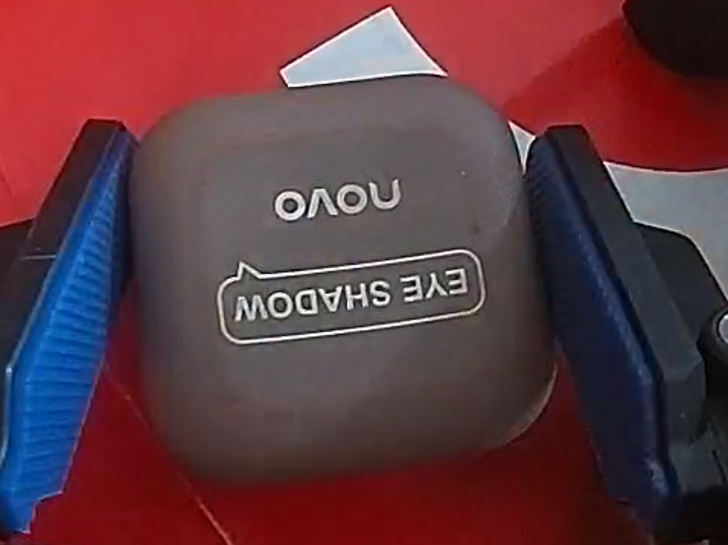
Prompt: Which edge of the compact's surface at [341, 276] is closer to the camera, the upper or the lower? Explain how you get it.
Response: Normal (right, down, forward): x=0.12, y=-0.18, z=-0.98
Result: Lower

